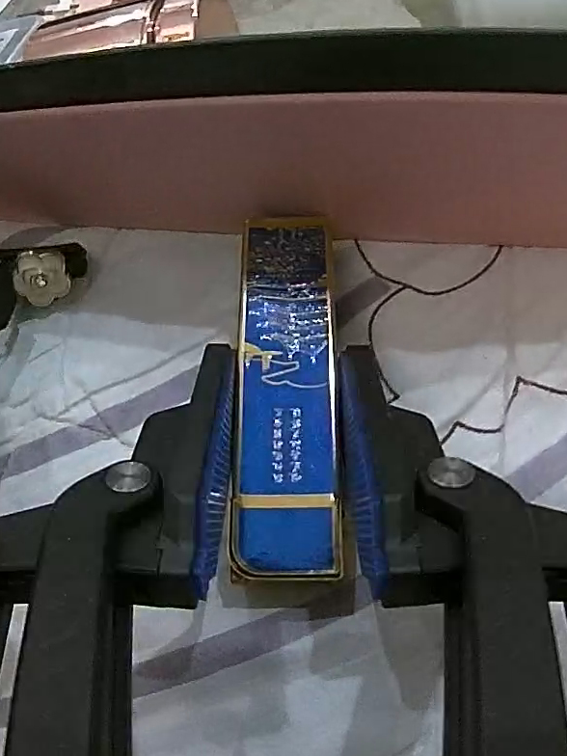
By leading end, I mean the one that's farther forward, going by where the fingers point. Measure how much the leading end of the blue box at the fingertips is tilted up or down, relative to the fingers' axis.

29 degrees up

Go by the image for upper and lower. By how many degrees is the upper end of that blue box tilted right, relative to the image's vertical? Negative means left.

1

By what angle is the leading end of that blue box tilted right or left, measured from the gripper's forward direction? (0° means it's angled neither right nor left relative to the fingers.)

1 degree right

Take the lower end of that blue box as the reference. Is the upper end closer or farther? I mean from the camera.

Farther

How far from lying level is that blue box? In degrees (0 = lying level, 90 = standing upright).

9 degrees

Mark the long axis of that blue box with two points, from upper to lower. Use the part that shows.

(289, 219) and (282, 581)

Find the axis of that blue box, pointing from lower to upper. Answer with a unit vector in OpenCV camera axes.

x=0.02, y=-0.86, z=0.50

